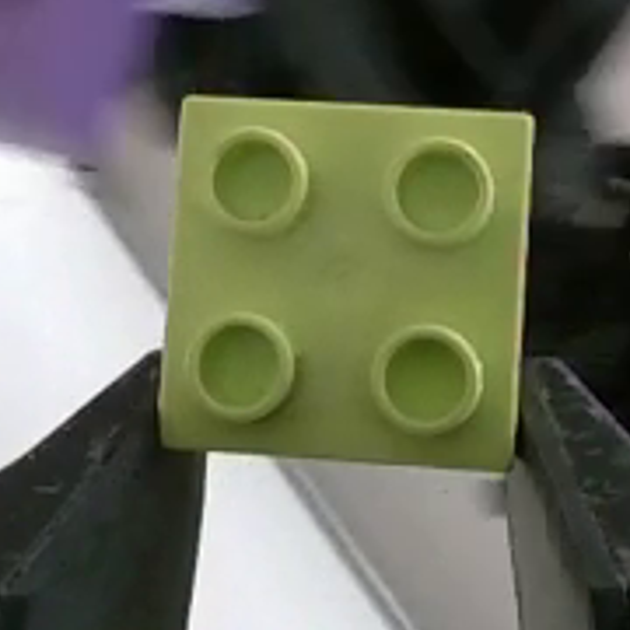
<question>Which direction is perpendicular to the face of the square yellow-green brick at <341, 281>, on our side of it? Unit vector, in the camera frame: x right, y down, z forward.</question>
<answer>x=-0.17, y=0.04, z=-0.99</answer>
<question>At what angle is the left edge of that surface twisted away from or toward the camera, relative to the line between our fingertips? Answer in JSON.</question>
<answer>{"direction": "away", "degrees": 6}</answer>
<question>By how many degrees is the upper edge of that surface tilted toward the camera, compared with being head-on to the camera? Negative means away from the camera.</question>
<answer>1</answer>
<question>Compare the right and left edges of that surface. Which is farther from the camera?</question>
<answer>Left.</answer>
